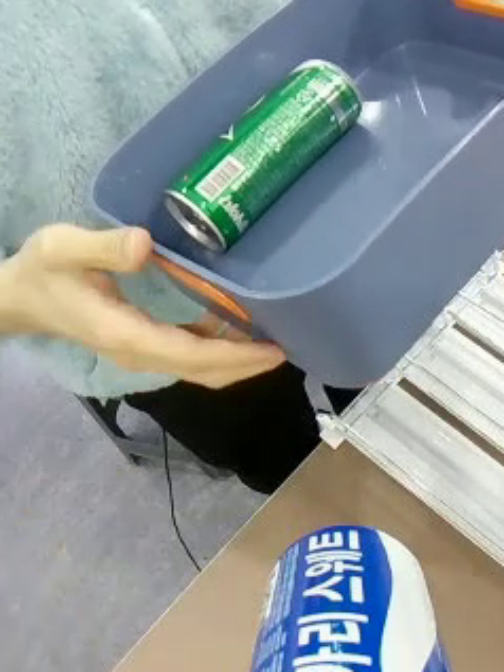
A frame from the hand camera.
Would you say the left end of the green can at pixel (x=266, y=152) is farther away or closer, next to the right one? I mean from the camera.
closer
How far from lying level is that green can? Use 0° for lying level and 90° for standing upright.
0°
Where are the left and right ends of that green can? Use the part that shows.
(x=188, y=233) and (x=348, y=75)
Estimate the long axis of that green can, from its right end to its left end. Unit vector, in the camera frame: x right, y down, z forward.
x=-0.64, y=0.74, z=-0.20
